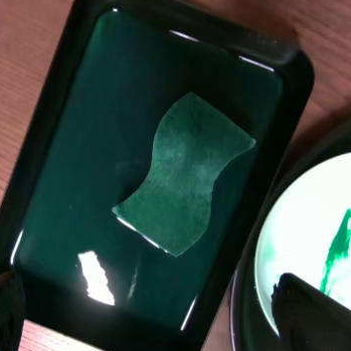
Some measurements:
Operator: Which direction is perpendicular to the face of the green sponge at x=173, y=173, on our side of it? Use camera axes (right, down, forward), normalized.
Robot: [-0.01, 0.11, -0.99]
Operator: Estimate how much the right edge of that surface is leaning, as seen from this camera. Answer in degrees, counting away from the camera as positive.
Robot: -1
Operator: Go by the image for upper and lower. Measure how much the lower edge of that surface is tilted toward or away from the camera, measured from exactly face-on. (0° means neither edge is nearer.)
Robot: 6 degrees away
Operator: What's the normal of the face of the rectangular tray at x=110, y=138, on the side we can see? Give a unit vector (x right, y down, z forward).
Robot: [0.06, 0.06, -1.00]
